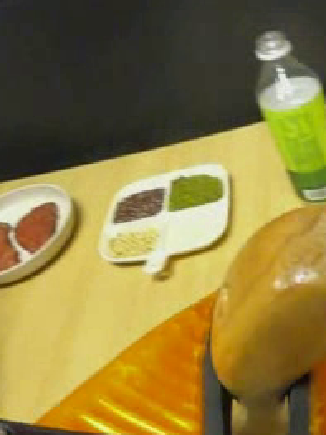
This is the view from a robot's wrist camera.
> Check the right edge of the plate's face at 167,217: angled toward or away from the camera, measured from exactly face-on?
Toward the camera
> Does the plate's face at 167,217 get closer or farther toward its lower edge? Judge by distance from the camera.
Closer
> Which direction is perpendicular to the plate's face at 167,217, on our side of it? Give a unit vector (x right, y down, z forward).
[-0.43, -0.66, -0.62]
